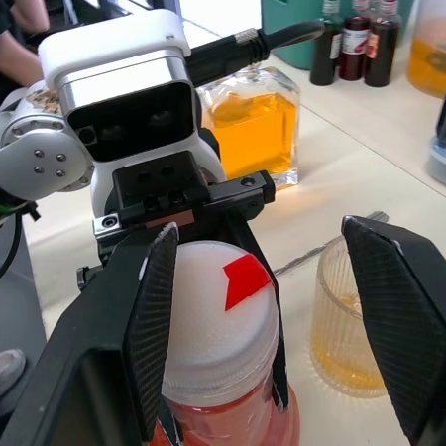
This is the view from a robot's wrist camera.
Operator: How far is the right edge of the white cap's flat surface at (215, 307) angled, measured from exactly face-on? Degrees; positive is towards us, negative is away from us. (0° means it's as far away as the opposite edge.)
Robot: 4
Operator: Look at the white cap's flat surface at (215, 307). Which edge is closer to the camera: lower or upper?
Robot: the lower edge
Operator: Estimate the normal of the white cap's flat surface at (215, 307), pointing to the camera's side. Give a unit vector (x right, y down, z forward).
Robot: x=-0.05, y=-0.58, z=-0.81
